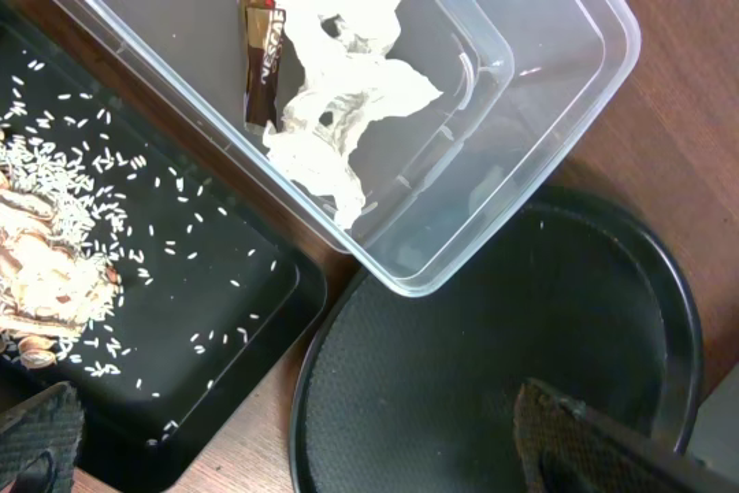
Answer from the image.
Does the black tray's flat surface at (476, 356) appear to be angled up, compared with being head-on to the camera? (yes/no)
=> no
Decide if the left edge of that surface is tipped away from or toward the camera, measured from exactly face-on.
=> toward the camera
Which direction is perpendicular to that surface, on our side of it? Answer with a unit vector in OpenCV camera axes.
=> (0.35, 0.14, -0.93)
